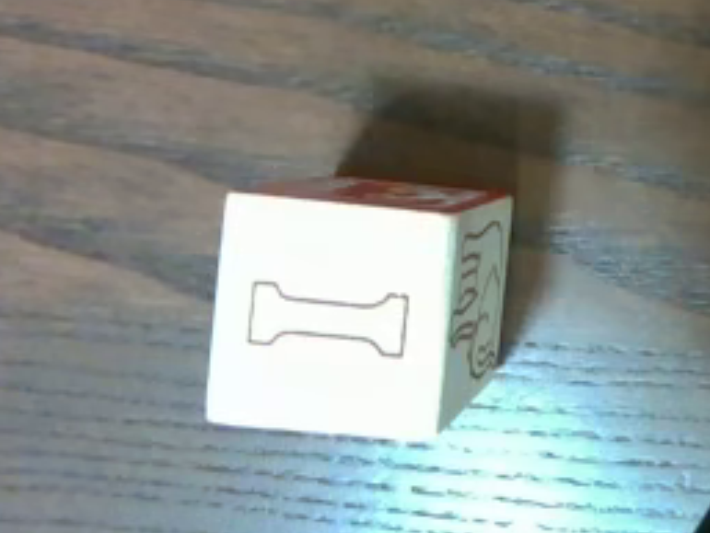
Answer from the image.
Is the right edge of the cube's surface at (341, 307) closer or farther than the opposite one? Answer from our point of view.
closer

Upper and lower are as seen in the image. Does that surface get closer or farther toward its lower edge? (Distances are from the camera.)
farther

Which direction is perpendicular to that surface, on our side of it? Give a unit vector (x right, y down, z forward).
(-0.39, 0.15, -0.91)

